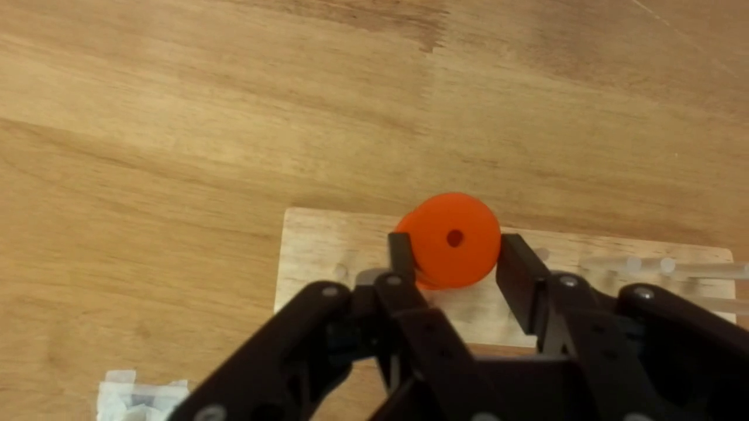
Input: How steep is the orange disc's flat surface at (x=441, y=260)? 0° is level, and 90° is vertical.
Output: 8 degrees
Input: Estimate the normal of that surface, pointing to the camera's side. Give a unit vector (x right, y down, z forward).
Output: x=-0.05, y=-0.14, z=-0.99
